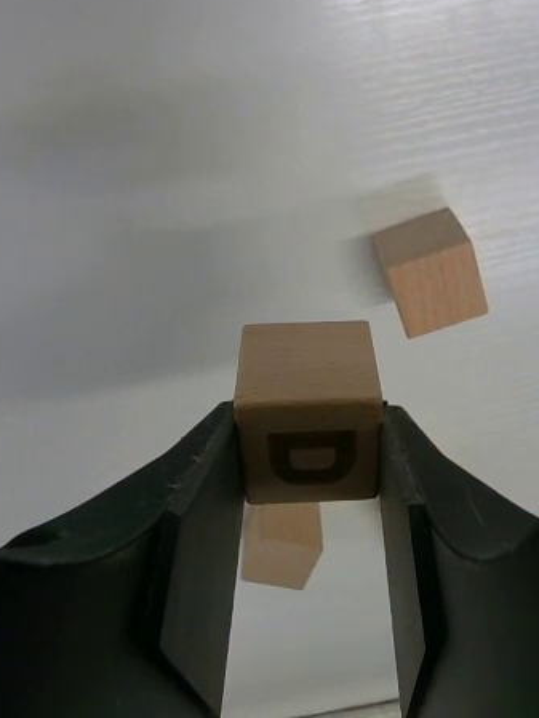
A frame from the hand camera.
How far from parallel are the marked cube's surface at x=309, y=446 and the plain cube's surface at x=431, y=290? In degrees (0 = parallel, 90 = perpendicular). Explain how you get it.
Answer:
Normal (right, down, forward): [-0.06, 0.50, -0.86]
Other normal: [-0.01, 0.62, -0.78]
Result: 9°
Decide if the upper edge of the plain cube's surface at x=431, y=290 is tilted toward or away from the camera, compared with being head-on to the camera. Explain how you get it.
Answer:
Normal (right, down, forward): [-0.01, 0.62, -0.78]
Result: toward the camera
